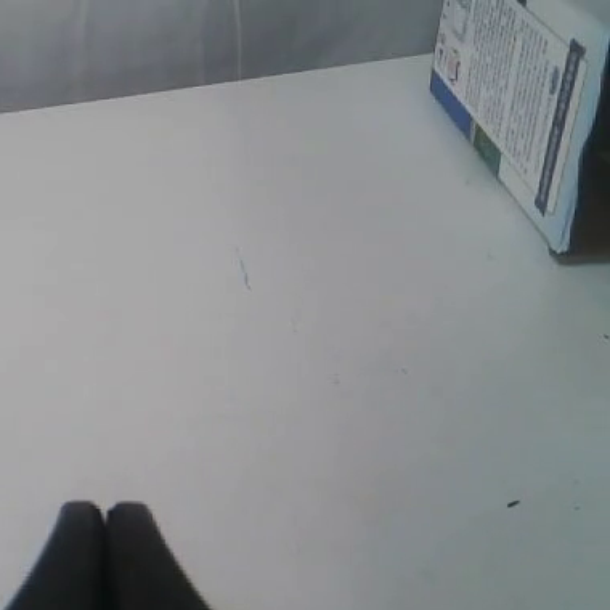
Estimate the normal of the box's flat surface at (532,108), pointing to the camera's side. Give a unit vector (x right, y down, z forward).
(-0.98, 0.12, -0.17)
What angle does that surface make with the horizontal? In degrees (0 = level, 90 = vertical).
89 deg
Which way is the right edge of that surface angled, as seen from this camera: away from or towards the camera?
towards
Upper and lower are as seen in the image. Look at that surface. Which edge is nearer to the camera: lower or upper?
upper
